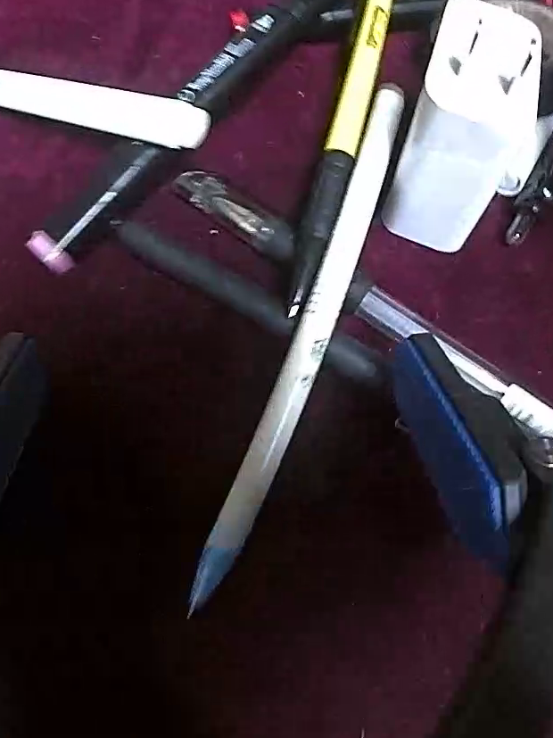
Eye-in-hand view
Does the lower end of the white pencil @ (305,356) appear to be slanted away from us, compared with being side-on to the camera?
No.
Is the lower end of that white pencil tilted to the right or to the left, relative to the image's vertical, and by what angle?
Left by 21°.
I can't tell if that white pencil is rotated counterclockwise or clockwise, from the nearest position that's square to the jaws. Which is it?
CW.
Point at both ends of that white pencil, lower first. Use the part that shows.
(190,613) and (396,86)
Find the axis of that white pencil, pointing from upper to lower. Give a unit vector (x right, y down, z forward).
[-0.36, 0.92, -0.12]
